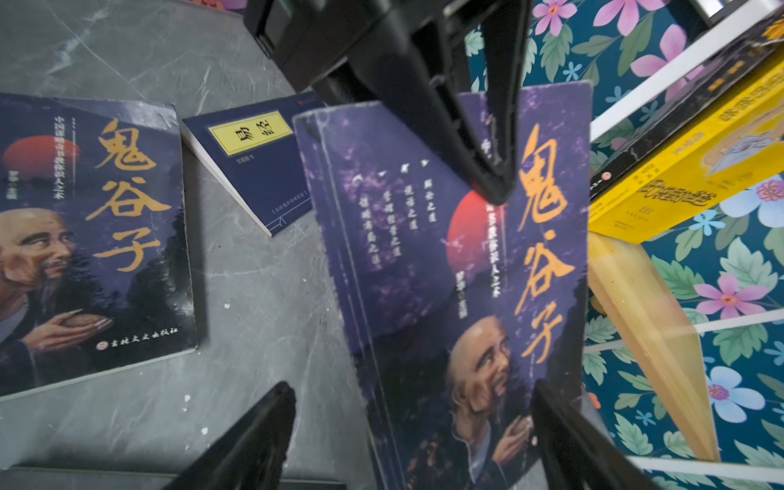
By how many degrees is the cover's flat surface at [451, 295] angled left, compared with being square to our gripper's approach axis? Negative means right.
-31
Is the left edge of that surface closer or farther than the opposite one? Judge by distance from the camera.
Closer.
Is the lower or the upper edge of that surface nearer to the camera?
The upper edge.
